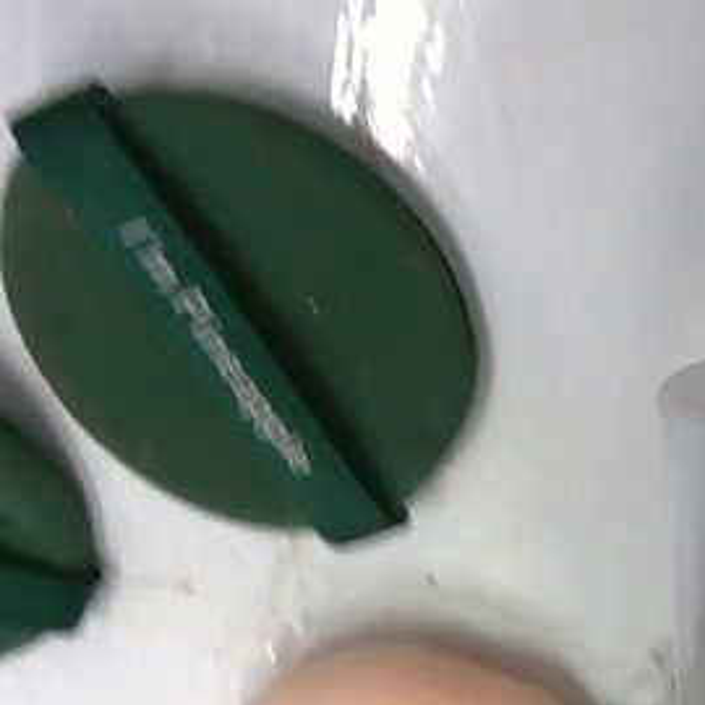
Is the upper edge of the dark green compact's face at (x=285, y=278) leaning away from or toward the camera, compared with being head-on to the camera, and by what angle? Toward the camera by 5 degrees.
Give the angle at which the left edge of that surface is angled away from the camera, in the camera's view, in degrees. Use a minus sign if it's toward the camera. 11
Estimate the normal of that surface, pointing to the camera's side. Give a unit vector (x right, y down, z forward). (-0.14, 0.14, -0.98)
